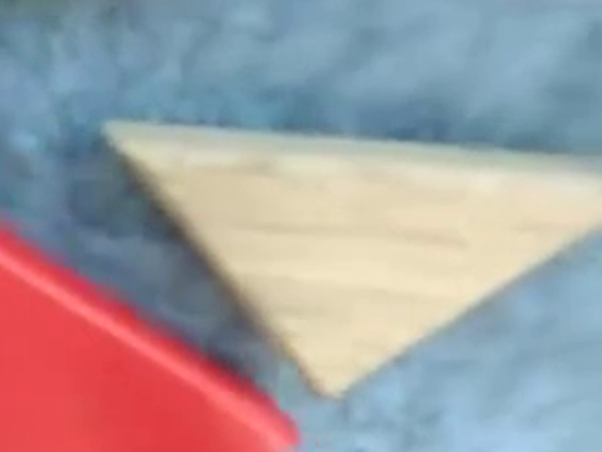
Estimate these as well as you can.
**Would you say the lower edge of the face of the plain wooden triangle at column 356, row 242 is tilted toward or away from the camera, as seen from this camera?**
away

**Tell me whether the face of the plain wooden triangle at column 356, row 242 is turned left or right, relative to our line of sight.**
right

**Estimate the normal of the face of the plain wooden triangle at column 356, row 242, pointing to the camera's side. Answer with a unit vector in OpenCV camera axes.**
(0.29, 0.38, -0.88)

